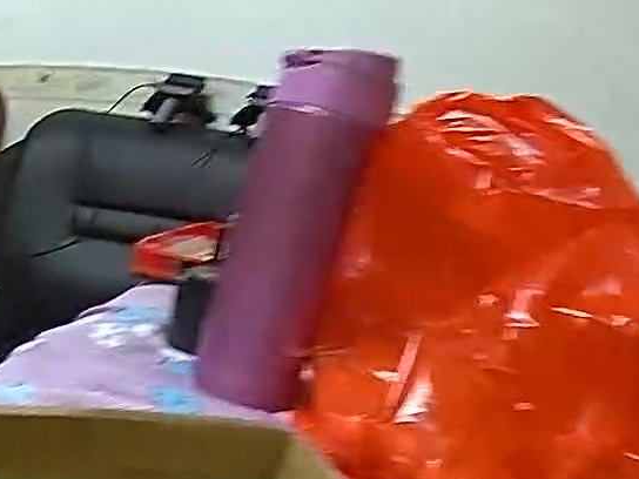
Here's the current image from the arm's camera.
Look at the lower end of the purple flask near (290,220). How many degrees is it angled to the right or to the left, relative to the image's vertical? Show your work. Ends: lower (237,404); upper (345,42)
Result: Left by 17 degrees
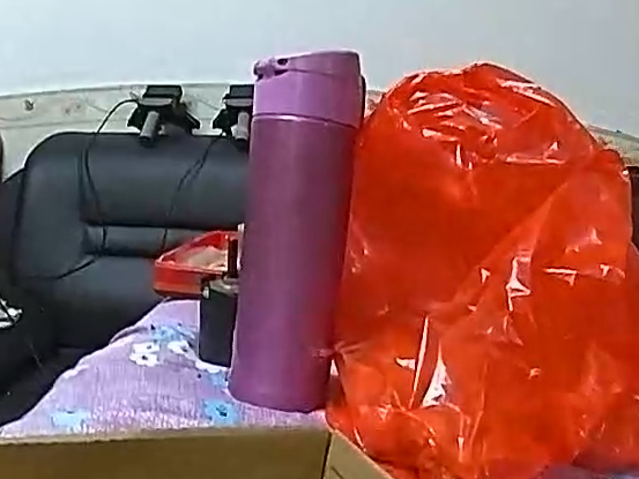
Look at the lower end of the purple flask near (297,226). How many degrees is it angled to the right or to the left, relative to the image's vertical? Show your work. Ends: lower (274,408); upper (312,46)
Result: Left by 6 degrees
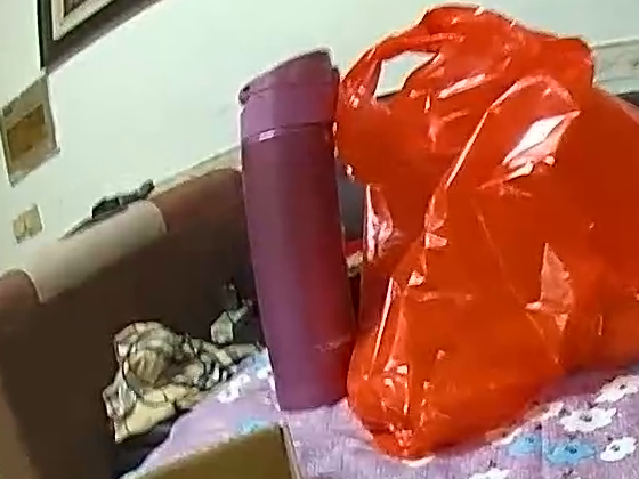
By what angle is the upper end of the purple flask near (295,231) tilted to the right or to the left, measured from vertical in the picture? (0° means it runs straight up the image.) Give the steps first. Ends: upper (281,57); lower (327,404)
Result: Left by 8 degrees
